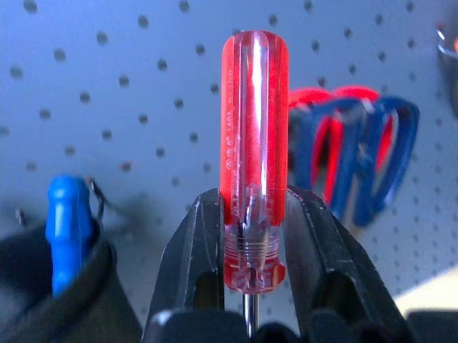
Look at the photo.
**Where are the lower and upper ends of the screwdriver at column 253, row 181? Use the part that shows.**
column 254, row 336 and column 251, row 31

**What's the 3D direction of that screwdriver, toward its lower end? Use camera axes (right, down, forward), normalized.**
x=0.02, y=0.99, z=0.12

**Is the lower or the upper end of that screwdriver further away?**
Lower

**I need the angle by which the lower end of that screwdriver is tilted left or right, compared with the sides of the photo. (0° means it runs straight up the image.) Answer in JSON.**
{"direction": "right", "degrees": 1}

